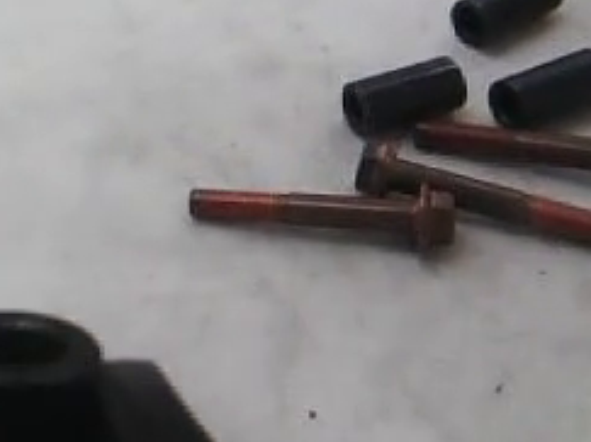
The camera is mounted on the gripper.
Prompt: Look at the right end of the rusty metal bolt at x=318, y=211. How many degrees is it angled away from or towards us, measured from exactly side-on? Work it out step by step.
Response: Ends: right x=454, y=223; left x=190, y=200
Axis, left to right (right, down, forward): x=0.99, y=0.08, z=-0.08
Result: towards us by 4°

